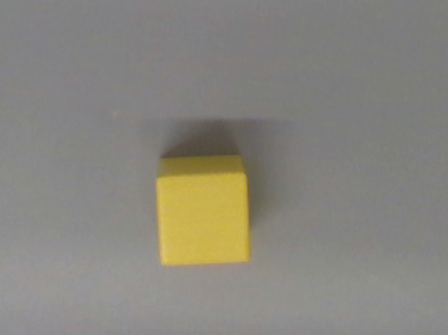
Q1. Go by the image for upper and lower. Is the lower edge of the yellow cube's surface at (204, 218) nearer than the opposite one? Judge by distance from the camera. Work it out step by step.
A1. Normal (right, down, forward): (0.06, 0.23, -0.97)
Result: no

